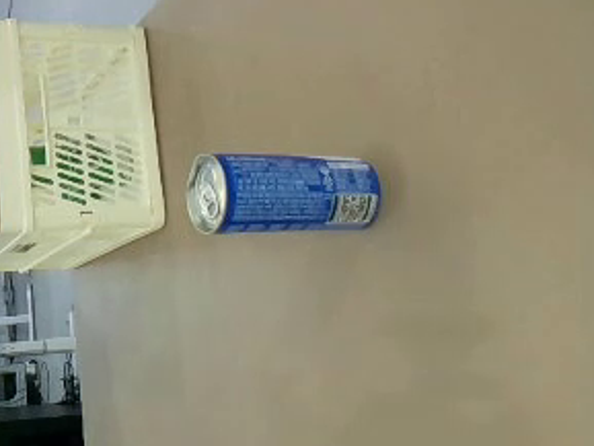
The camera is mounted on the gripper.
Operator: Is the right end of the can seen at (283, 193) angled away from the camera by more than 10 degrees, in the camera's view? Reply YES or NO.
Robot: YES
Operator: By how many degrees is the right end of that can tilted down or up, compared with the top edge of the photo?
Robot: Down by 2 degrees.
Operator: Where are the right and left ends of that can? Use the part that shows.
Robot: (379, 197) and (187, 191)
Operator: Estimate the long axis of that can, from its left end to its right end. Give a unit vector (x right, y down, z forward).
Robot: x=0.88, y=0.01, z=0.47
